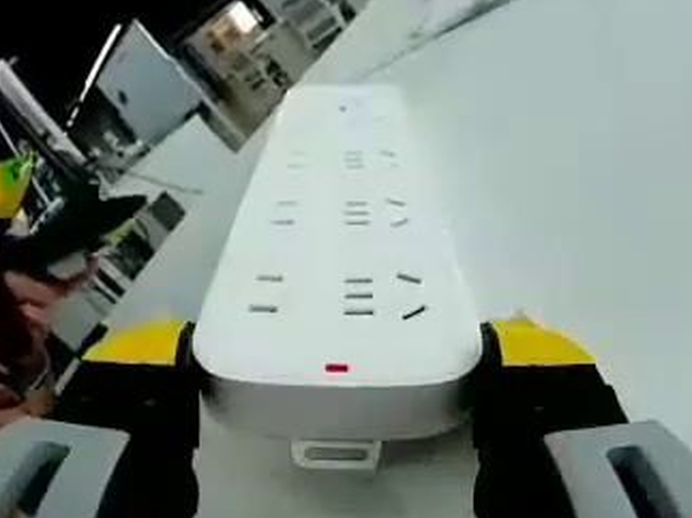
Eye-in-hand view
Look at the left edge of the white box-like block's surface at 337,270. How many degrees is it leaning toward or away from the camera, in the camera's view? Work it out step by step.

Normal (right, down, forward): [0.00, -0.80, -0.60]
Result: away by 1 degree

